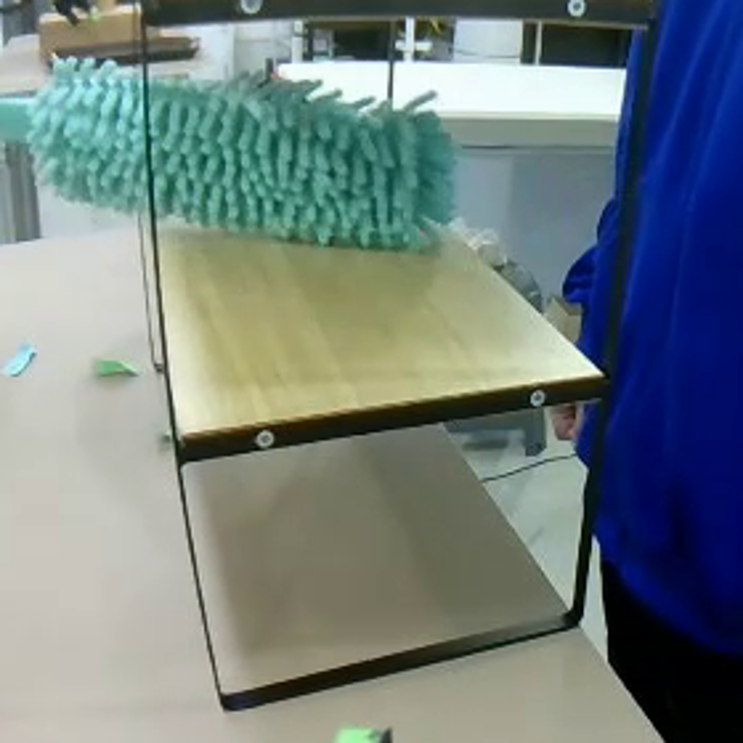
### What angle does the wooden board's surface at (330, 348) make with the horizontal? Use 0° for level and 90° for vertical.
1 deg

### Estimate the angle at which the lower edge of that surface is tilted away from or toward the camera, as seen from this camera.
toward the camera by 65 deg

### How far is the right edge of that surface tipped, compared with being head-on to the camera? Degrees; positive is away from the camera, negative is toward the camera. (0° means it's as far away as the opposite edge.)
-3

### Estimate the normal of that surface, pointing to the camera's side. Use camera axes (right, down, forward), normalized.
[0.00, -0.89, -0.45]

